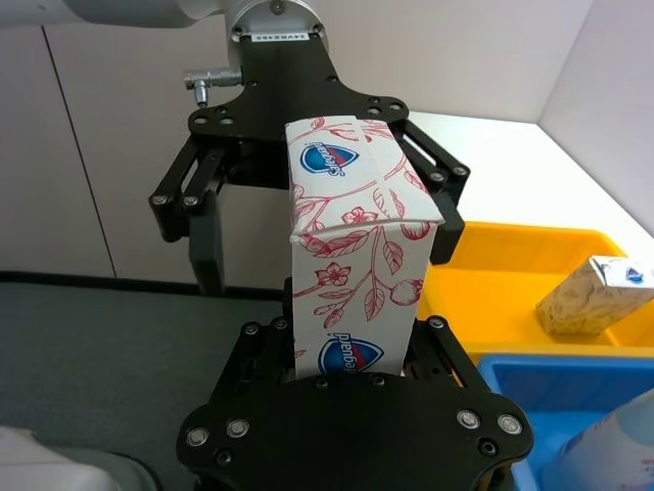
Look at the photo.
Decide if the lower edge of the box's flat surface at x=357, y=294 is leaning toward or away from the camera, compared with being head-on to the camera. away
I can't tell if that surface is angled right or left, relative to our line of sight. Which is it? right
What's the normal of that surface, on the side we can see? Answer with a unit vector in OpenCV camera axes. [0.12, 0.60, -0.79]
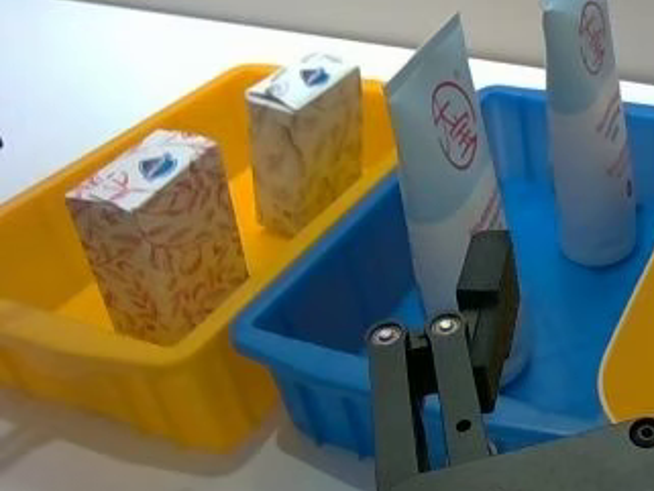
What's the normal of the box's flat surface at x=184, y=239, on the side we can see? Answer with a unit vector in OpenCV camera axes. [0.78, 0.28, -0.55]
